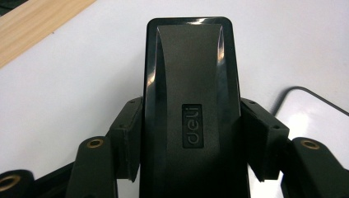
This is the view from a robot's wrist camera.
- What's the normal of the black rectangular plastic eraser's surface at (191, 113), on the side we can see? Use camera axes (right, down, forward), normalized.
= [-0.02, -0.25, -0.97]
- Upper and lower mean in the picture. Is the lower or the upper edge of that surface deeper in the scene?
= The upper edge
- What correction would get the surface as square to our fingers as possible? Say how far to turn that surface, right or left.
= Turn it 1° right
